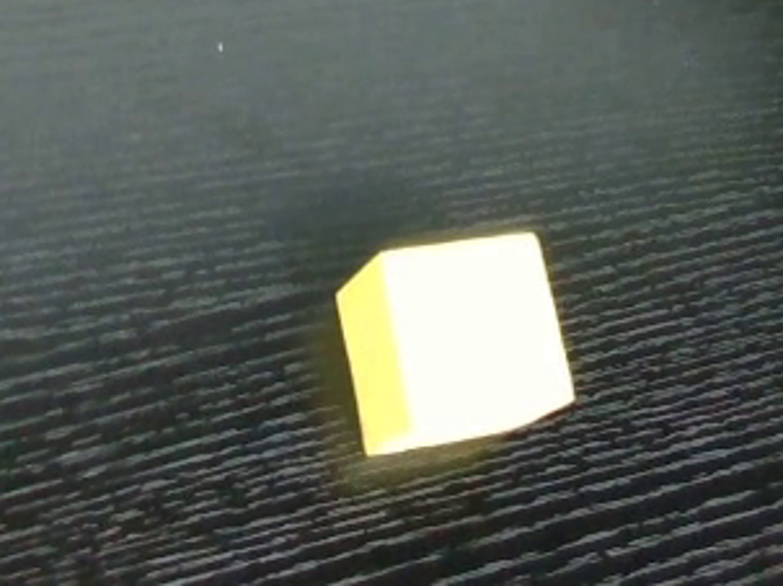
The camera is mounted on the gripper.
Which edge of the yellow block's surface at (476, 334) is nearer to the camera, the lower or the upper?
The lower edge.
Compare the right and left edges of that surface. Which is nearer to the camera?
The left edge.
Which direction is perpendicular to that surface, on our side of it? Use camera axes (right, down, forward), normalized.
x=0.26, y=-0.23, z=-0.94
